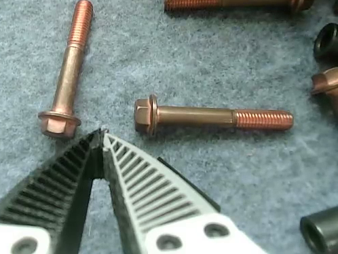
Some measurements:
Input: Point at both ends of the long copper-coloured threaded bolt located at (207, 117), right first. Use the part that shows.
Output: (292, 122) and (134, 113)
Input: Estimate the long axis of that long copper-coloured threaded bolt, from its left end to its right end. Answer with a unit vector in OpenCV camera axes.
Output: (0.98, 0.04, 0.22)
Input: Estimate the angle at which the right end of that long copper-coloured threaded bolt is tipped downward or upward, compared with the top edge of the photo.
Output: 3° downward
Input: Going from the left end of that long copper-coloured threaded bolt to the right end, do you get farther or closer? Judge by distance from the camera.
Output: farther
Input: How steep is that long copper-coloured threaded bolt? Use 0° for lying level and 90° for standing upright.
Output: 7°
